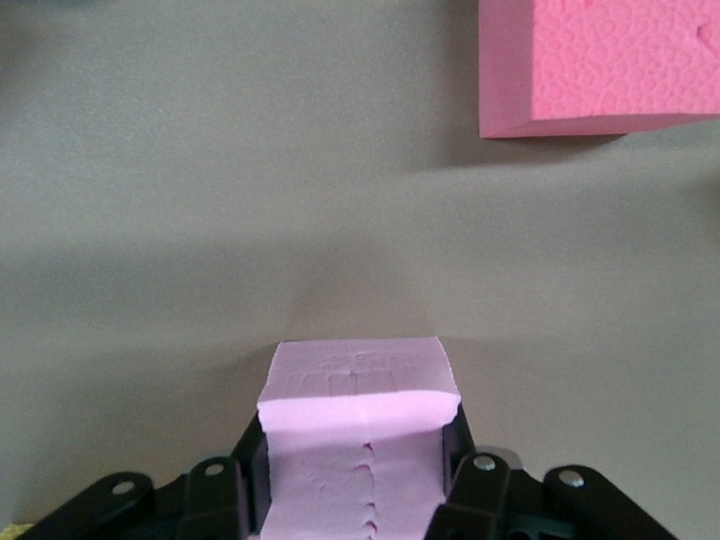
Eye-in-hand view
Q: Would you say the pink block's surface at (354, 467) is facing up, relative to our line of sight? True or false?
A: false
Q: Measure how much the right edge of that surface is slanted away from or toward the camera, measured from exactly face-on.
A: 1 degree toward the camera
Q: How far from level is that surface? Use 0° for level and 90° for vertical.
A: 6 degrees
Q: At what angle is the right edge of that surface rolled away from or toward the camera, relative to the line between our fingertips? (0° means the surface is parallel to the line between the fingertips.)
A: 3 degrees away from the camera
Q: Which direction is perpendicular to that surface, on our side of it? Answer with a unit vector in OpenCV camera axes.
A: [-0.01, 0.10, -0.99]
